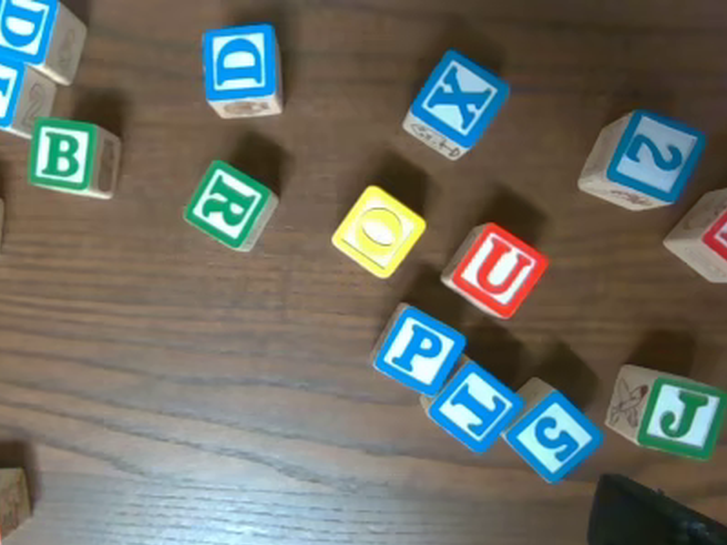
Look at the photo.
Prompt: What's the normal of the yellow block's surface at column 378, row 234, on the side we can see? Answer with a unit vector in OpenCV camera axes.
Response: [0.02, 0.03, -1.00]

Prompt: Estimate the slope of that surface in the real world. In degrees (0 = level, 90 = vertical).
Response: 1°.

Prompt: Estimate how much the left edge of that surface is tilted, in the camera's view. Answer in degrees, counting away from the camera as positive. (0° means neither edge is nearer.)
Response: -3

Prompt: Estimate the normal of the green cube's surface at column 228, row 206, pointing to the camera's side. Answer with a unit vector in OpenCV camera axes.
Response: [0.01, 0.02, -1.00]

